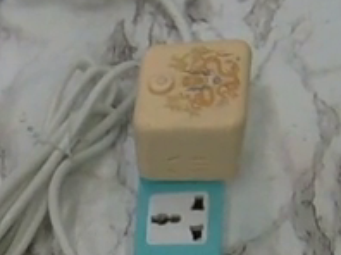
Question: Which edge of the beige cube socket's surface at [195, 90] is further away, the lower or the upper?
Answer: The upper edge.

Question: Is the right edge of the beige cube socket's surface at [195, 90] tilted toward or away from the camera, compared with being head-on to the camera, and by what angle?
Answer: 2 degrees toward the camera.

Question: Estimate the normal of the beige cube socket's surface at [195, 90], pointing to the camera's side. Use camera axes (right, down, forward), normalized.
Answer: [-0.05, -0.54, -0.84]

